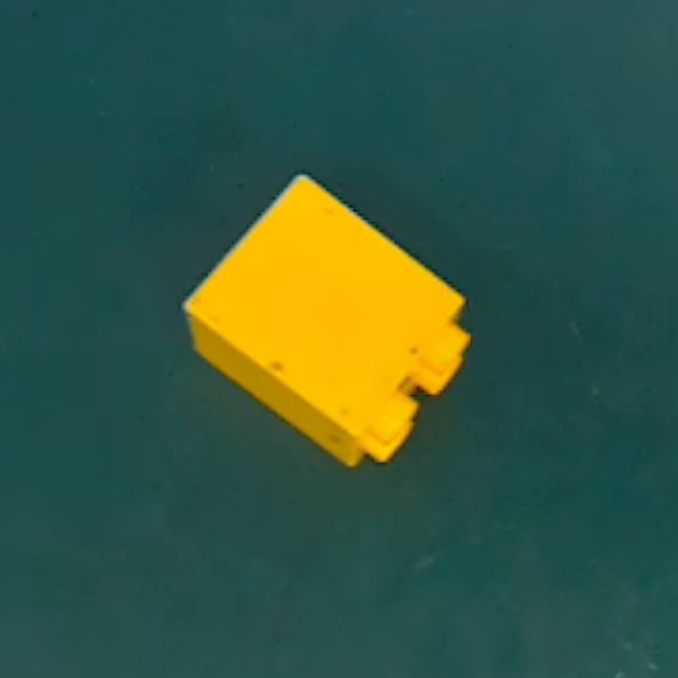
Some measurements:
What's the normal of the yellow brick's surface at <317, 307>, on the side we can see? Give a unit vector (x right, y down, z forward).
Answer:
(0.01, -0.18, -0.98)
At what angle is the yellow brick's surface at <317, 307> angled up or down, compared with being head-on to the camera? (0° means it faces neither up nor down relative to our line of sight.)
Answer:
11 deg up
